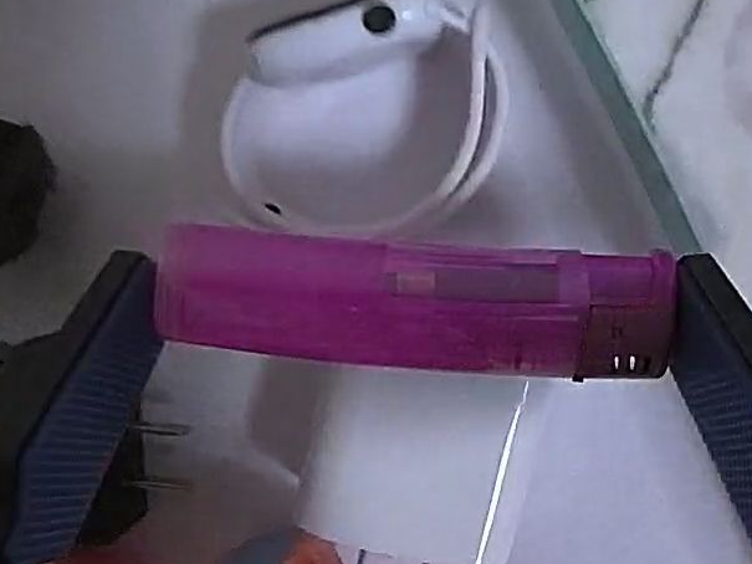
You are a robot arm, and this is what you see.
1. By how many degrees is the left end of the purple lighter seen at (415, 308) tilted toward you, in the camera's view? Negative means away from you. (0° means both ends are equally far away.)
-1
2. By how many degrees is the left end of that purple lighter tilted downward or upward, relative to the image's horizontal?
5° upward
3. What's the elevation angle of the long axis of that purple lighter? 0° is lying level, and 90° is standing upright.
2°
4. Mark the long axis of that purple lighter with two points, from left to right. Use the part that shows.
(157, 276) and (674, 321)
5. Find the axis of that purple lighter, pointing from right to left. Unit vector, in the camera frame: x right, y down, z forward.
(-0.99, -0.10, 0.07)
